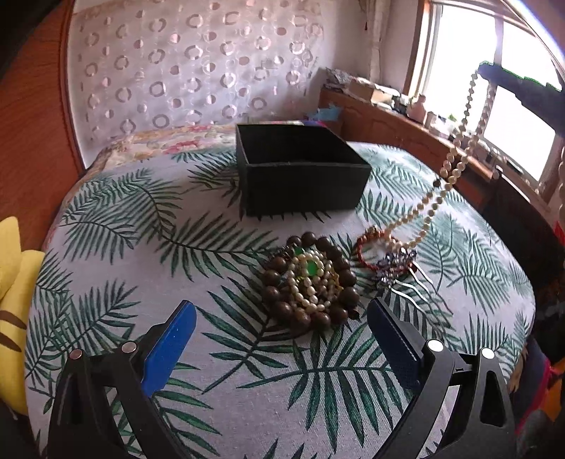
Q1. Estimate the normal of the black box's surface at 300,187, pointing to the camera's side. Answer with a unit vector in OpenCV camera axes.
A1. x=0.25, y=0.69, z=-0.68

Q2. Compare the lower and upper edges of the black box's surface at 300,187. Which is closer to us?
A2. the upper edge

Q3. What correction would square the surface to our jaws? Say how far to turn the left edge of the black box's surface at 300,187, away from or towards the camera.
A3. turn it 14° away from the camera

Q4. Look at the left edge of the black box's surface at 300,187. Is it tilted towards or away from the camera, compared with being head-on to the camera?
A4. towards the camera

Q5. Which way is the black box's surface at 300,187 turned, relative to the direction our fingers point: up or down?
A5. down

